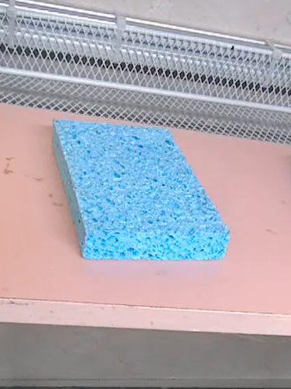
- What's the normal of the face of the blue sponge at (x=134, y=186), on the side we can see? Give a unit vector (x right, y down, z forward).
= [0.17, -0.88, -0.44]
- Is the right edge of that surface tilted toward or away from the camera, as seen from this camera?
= Away.
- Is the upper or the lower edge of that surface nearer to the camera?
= Lower.
